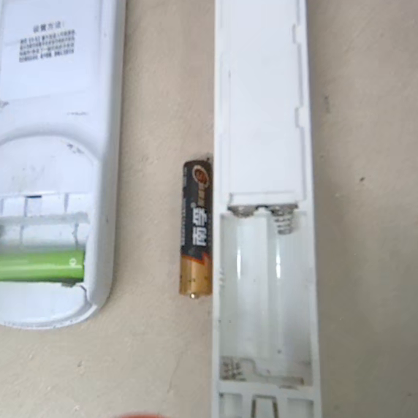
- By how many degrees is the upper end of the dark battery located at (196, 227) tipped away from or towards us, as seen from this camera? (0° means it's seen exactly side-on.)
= 12° away
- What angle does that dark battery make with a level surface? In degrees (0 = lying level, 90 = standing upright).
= 0°
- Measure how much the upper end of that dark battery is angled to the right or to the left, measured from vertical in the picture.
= 1° right
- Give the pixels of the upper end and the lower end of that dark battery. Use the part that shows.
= (198, 158) and (194, 298)
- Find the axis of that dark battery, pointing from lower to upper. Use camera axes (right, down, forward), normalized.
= (0.02, -0.97, 0.24)
